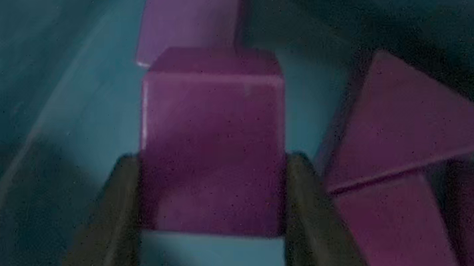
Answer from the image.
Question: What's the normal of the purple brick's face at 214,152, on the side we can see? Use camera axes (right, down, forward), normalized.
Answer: x=-0.02, y=0.23, z=-0.97

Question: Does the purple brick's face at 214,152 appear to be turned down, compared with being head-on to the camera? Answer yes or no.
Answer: Yes

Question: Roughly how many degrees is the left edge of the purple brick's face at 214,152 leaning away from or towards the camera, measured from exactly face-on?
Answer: Away from the camera by 4°

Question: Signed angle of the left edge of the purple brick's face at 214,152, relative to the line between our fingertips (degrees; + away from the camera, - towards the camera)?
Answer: 4

